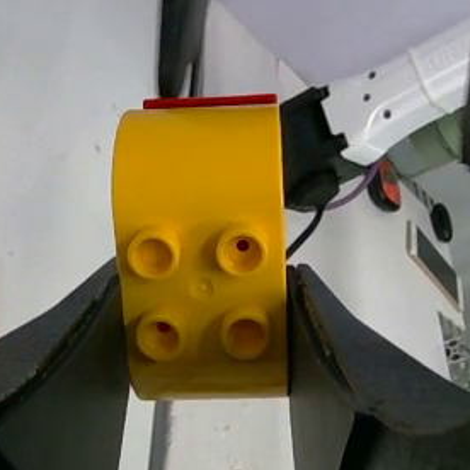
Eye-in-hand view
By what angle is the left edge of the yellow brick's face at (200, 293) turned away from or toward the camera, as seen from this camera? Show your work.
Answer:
Normal (right, down, forward): [-0.05, 0.30, -0.95]
Result: 6° away from the camera
